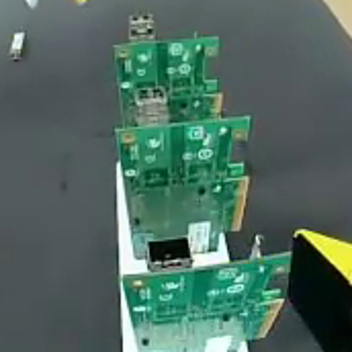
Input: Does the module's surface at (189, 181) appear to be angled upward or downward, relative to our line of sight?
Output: Down
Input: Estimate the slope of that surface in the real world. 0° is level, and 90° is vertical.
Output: 90 deg
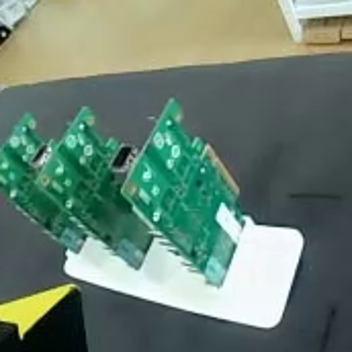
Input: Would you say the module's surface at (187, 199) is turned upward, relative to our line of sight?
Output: No
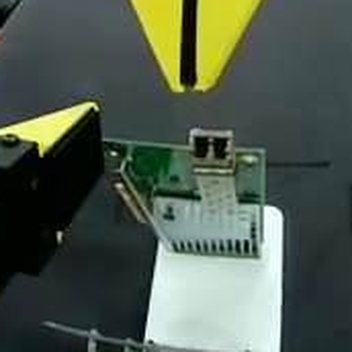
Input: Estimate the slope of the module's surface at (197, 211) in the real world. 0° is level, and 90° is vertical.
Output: 86 deg
